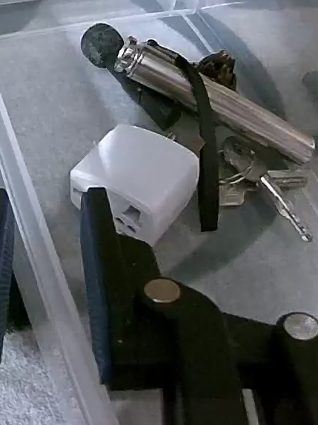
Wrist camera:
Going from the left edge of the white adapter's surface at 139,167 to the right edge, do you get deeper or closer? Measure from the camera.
Deeper
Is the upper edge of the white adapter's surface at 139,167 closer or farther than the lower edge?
Farther
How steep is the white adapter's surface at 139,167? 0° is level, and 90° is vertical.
1°
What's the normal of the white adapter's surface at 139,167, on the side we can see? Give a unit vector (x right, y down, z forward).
(0.28, -0.42, -0.87)
